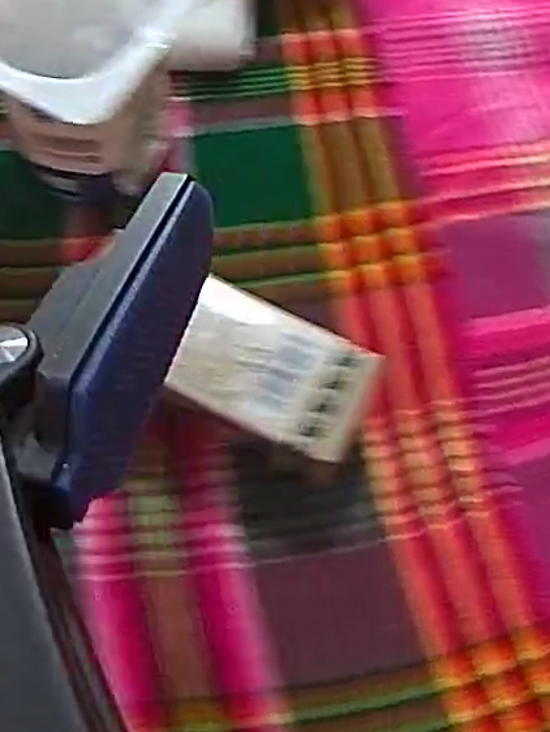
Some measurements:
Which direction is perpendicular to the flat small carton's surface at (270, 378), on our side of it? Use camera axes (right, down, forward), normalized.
x=0.05, y=-0.37, z=-0.93

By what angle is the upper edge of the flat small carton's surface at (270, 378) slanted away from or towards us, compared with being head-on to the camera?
away by 21°

